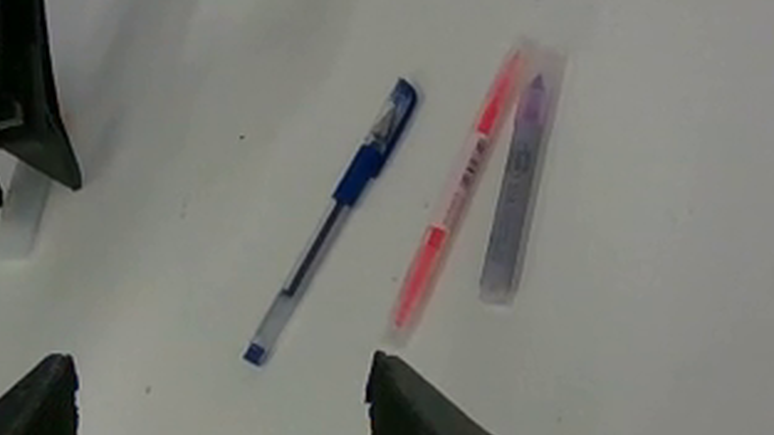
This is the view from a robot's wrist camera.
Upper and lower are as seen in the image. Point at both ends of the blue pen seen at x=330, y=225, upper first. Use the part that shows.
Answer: x=412, y=85 and x=250, y=363
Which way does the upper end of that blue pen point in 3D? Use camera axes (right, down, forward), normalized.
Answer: [0.48, -0.85, 0.22]
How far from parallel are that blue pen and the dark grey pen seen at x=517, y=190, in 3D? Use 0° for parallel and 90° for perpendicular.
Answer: 19 deg
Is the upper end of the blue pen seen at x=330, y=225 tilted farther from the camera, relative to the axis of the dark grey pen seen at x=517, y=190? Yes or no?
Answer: no
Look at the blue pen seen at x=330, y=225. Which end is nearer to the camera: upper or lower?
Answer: lower
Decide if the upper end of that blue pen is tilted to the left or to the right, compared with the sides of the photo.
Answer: right
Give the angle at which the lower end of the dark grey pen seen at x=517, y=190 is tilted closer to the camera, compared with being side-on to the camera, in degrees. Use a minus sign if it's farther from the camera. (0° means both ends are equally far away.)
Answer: 29
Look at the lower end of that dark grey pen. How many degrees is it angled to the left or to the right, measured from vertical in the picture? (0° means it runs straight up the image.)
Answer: left by 12 deg
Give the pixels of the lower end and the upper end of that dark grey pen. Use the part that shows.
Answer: x=494, y=303 and x=540, y=75
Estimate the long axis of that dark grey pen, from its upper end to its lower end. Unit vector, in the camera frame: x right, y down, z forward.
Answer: [-0.22, 0.88, -0.42]
